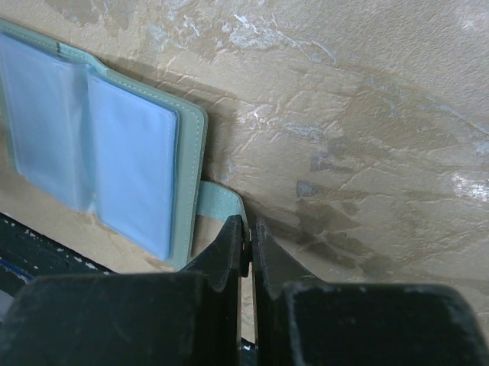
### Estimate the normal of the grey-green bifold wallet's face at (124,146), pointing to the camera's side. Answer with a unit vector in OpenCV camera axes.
(-0.45, 0.38, -0.81)

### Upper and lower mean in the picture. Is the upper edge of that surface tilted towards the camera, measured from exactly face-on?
yes

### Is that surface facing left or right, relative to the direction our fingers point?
left

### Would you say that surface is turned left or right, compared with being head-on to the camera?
left

